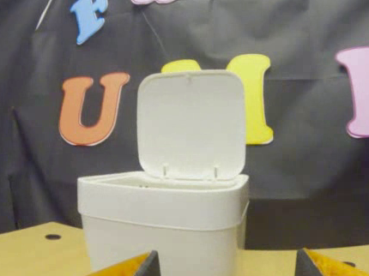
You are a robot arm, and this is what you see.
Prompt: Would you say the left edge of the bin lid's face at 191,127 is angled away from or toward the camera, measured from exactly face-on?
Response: Away from the camera.

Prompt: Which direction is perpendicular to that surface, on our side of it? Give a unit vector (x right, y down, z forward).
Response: [-0.31, 0.04, -0.95]

